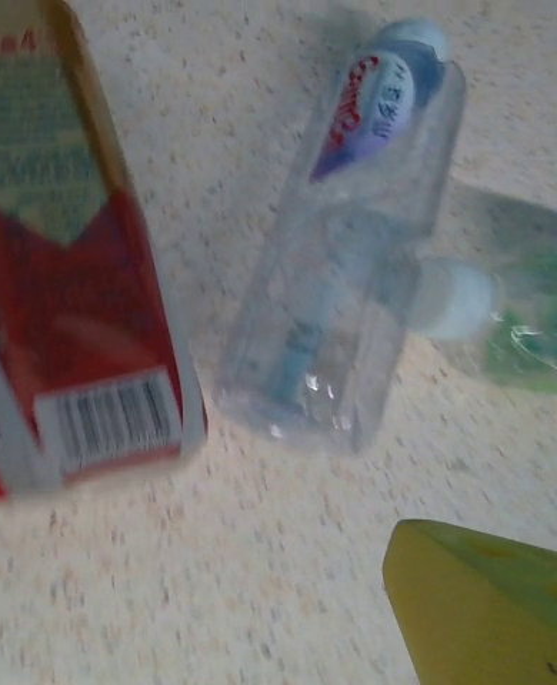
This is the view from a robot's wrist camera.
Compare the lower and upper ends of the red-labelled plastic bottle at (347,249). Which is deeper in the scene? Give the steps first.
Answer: Ends: upper (422,19); lower (284,442)
Axis, lower to upper (right, down, forward): (0.30, -0.92, 0.25)
Result: Upper.
